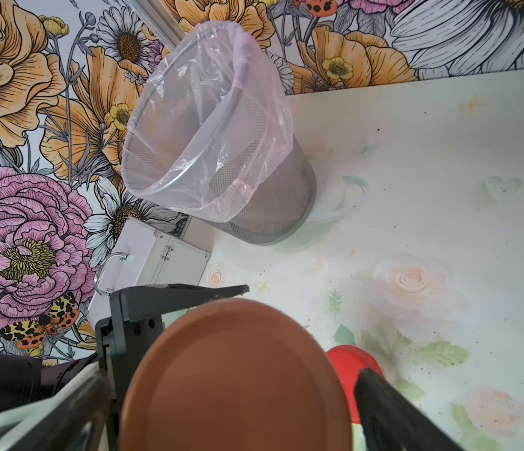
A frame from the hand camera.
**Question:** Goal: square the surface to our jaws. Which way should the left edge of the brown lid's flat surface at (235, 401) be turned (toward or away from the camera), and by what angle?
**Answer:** Turn it 7° away from the camera.

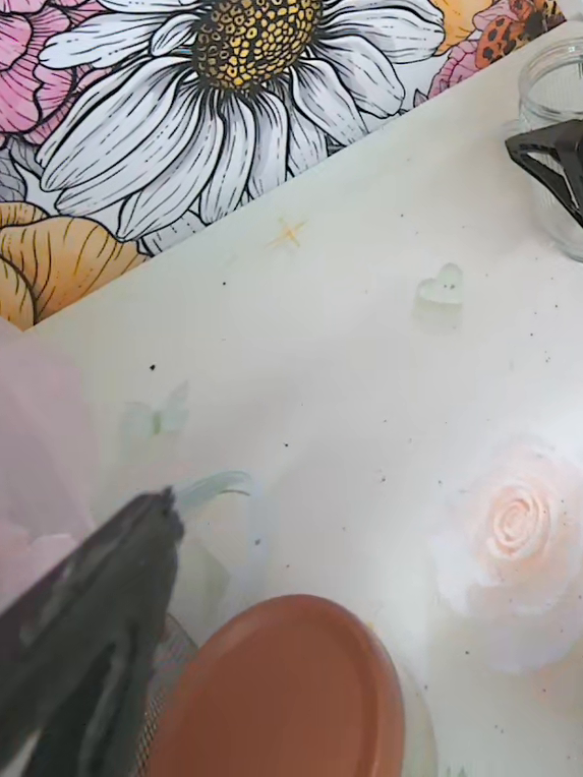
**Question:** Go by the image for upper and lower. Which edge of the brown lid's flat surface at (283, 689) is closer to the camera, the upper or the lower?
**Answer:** Lower.

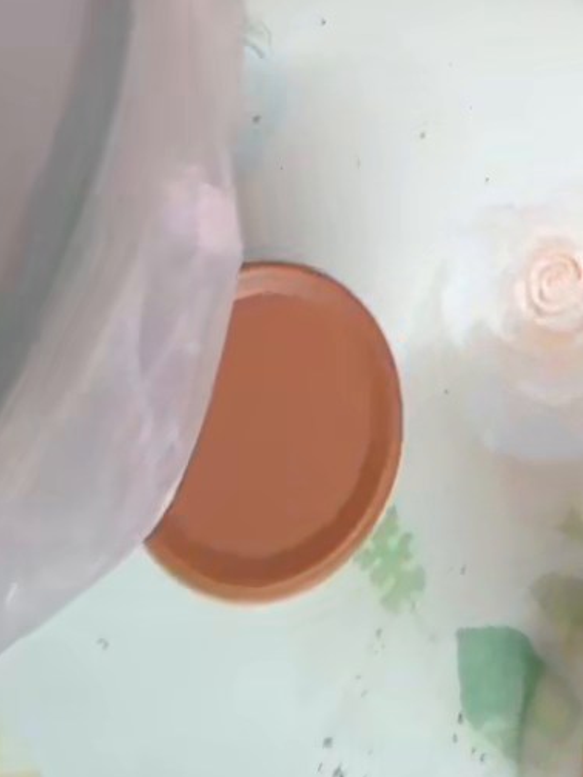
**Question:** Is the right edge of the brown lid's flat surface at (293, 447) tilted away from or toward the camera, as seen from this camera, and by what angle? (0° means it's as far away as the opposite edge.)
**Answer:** 6° away.

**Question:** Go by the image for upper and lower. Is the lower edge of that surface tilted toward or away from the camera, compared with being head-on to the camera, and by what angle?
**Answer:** 3° toward.

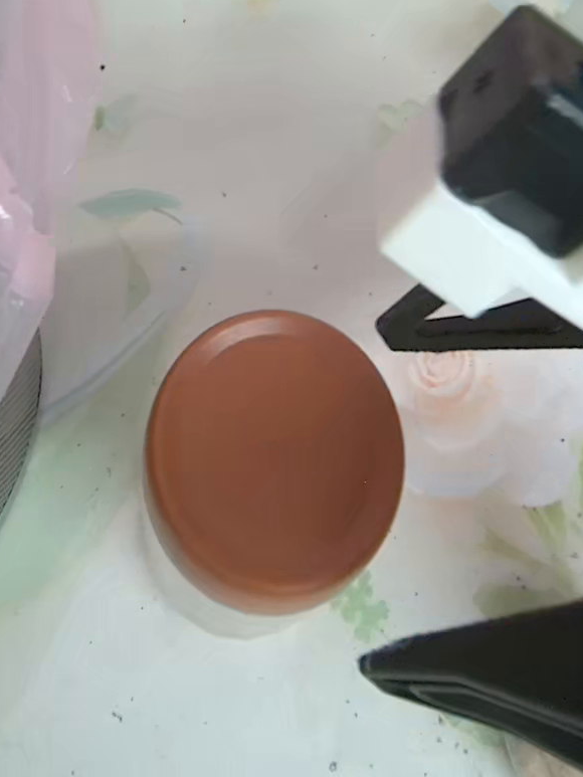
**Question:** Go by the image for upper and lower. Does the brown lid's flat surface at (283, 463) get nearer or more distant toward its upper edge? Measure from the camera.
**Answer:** More distant.

